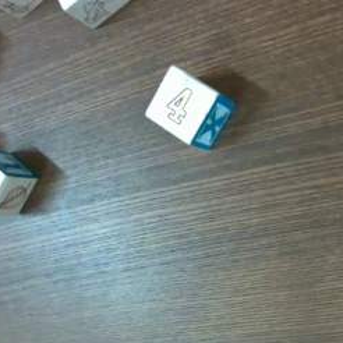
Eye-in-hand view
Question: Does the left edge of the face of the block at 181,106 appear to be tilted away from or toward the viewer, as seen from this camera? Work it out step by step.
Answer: Normal (right, down, forward): (-0.42, -0.02, -0.91)
Result: away from the viewer

